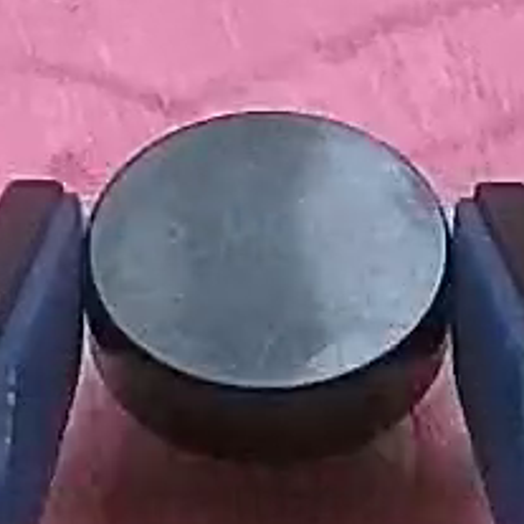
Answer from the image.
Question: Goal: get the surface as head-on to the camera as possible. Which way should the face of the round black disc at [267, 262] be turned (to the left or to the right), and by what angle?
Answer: Turn it to the left by 1 degree.

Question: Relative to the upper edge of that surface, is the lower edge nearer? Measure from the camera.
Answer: Yes.

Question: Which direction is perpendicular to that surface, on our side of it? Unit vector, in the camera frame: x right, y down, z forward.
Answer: x=0.01, y=-0.54, z=-0.84

